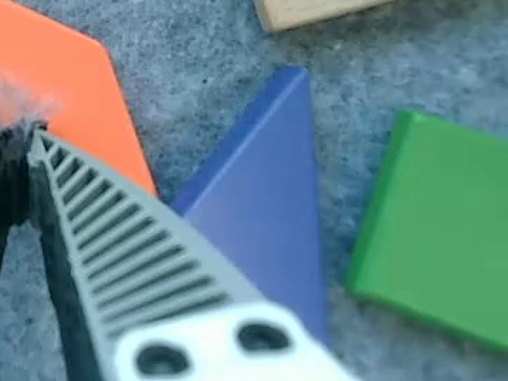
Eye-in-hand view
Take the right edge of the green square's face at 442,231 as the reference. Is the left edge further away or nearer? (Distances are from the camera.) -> Nearer
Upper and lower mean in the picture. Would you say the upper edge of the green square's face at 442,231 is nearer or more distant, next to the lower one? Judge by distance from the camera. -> Nearer
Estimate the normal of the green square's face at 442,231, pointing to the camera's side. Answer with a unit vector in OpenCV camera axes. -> (0.12, 0.12, -0.99)
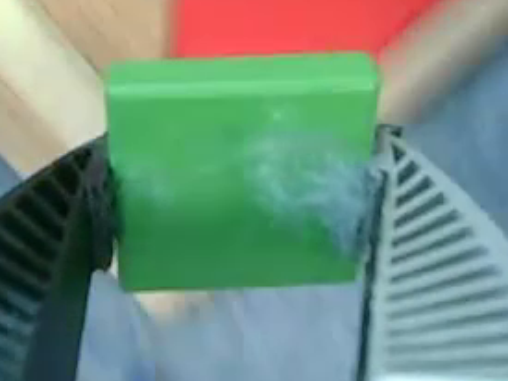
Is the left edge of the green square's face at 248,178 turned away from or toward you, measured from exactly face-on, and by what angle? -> 3° toward me
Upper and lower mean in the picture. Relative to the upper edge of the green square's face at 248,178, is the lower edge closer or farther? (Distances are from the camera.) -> Farther
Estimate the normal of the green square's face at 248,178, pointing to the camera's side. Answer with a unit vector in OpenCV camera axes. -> (0.05, 0.54, -0.84)
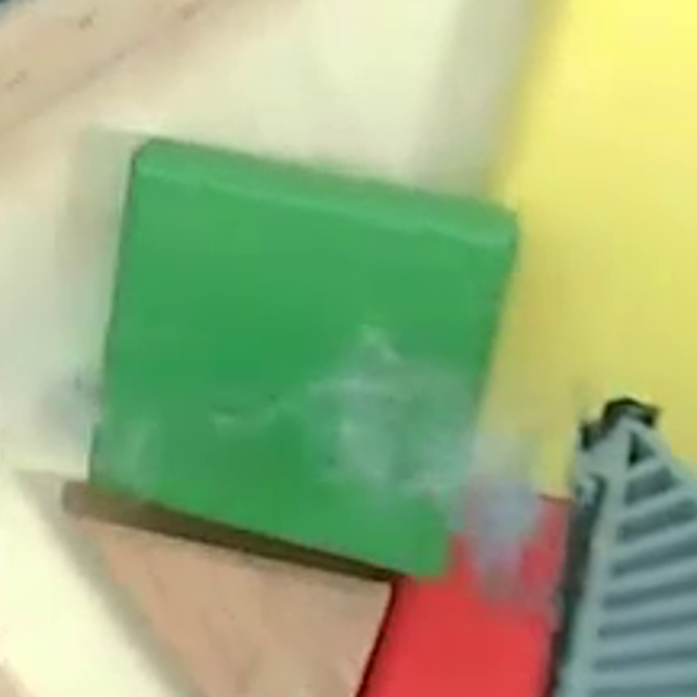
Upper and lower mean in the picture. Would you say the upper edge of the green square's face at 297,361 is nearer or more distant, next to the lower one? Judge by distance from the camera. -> Nearer
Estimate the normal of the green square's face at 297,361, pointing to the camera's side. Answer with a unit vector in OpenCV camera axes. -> (-0.04, 0.40, -0.92)
